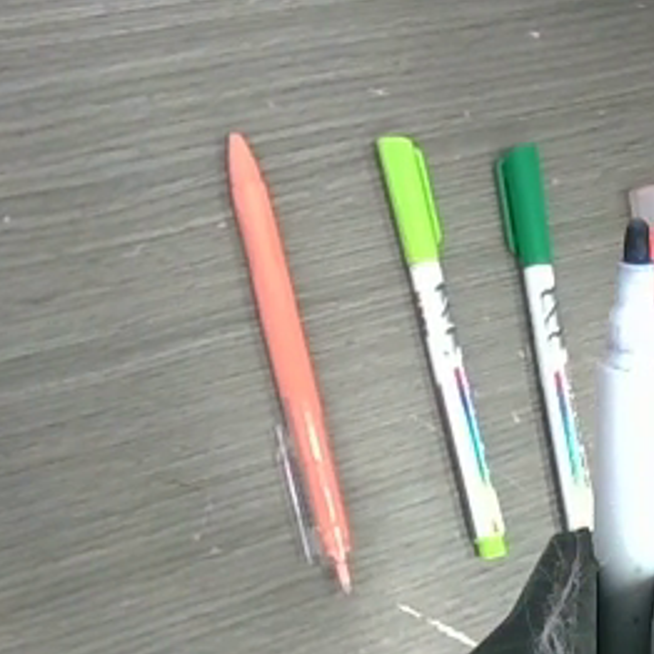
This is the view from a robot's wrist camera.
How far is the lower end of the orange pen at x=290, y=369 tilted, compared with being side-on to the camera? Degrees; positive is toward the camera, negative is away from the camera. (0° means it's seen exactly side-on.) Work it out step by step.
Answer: Ends: lower x=340, y=592; upper x=239, y=132
Axis, upper to lower (right, down, forward): [0.19, 0.98, -0.11]
Result: 5
